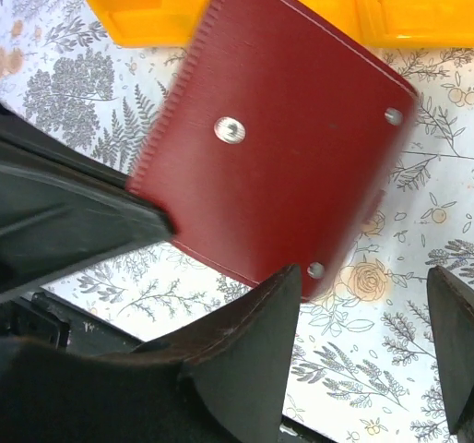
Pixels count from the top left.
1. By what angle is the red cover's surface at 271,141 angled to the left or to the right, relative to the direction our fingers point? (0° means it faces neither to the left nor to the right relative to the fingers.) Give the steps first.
Normal (right, down, forward): (-0.15, 0.21, -0.97)
Fingers: (0.20, -0.76, 0.62)
Result: right by 12 deg
